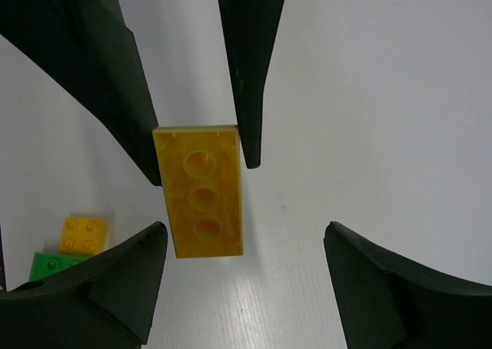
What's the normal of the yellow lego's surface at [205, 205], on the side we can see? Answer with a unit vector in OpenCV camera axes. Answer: [0.06, 0.44, -0.90]
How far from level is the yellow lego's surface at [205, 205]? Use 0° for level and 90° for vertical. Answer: 36°
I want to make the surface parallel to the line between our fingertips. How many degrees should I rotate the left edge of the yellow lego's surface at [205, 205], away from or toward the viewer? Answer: turn it 3° away from the viewer
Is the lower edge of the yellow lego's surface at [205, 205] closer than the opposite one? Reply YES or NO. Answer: NO
